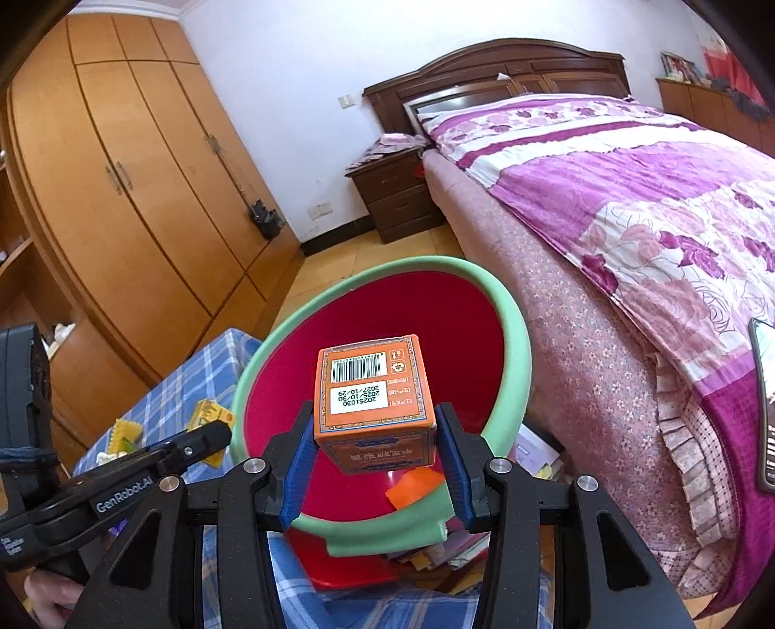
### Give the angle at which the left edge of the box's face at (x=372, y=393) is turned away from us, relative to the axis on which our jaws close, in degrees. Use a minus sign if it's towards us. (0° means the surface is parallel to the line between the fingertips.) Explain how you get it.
Normal (right, down, forward): (-0.12, -0.69, -0.71)
Line between the fingertips: (1.00, 0.00, 0.02)
Result: 8

